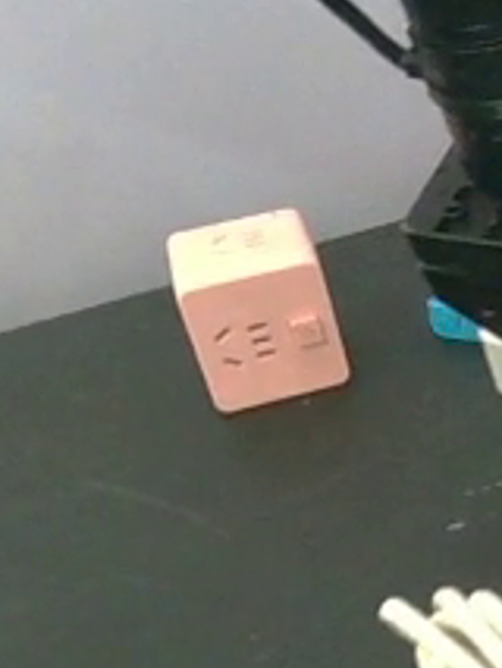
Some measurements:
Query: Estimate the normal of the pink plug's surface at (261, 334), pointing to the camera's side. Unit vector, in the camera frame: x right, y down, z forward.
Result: [0.08, 0.43, -0.90]
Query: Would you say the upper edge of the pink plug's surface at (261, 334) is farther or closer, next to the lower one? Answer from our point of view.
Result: Closer
